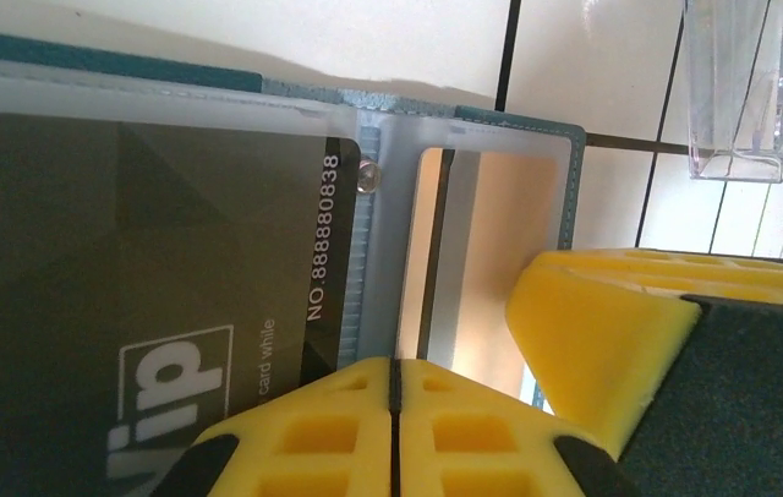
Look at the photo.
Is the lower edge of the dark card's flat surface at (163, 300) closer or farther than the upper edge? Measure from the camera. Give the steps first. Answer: Normal (right, down, forward): x=0.65, y=0.26, z=-0.71
Result: farther
